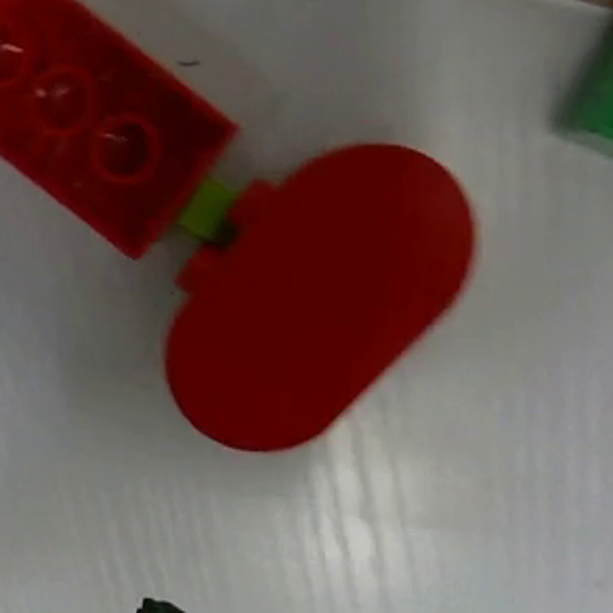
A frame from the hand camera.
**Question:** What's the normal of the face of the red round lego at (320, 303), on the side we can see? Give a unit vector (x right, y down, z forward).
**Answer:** x=0.05, y=0.13, z=-0.99

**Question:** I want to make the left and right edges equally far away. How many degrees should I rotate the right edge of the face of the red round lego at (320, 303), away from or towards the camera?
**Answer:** Turn it towards the camera by 4 degrees.

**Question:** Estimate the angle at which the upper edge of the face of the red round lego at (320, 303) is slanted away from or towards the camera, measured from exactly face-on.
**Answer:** Towards by 7 degrees.

